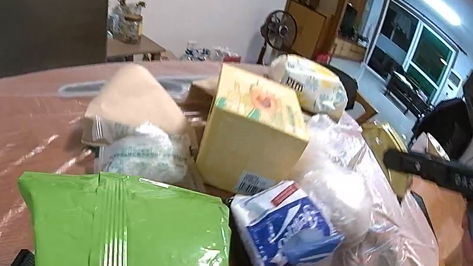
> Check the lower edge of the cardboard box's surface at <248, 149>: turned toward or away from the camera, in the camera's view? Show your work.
Normal (right, down, forward): [-0.04, 0.55, -0.84]
Result: away
